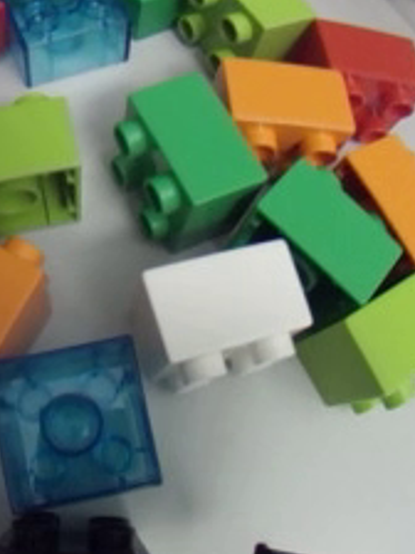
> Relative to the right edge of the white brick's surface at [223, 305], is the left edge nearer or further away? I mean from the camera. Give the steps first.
Normal (right, down, forward): x=0.21, y=-0.26, z=-0.94
Result: Nearer.
